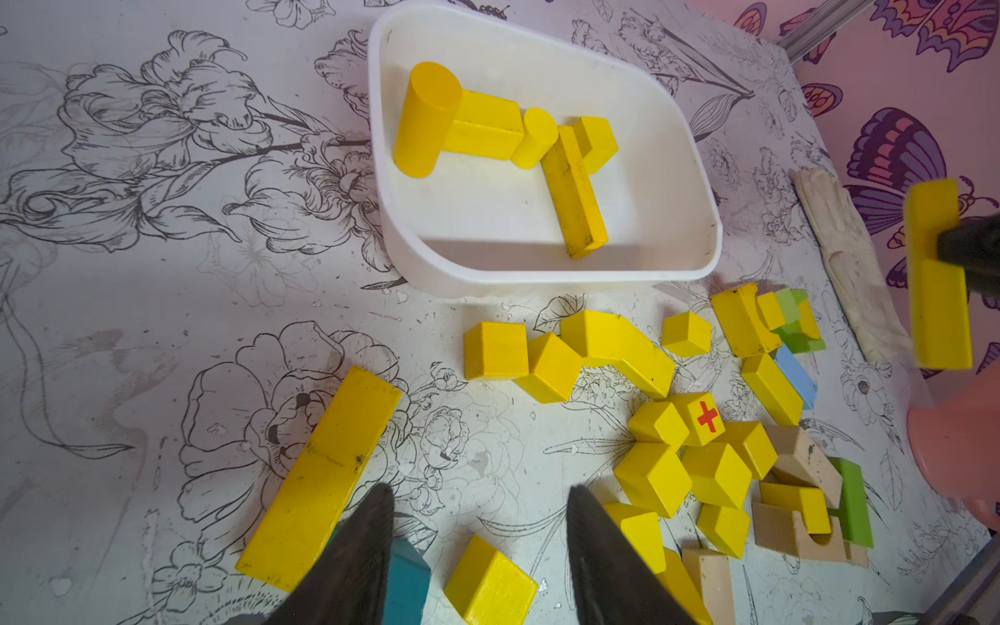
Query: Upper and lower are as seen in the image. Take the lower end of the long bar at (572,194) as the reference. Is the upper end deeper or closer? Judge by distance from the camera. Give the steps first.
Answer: Ends: upper (553,130); lower (590,255)
Axis, lower to upper (right, down, forward): (-0.25, -0.96, 0.15)
Result: Deeper.
